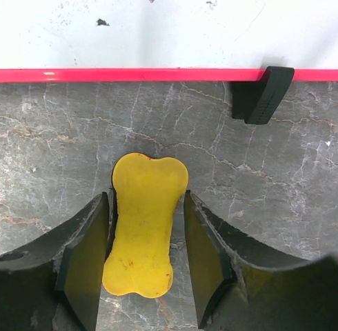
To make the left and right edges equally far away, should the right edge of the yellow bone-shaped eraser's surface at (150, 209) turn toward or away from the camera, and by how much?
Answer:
Turn it toward the camera by 5 degrees.
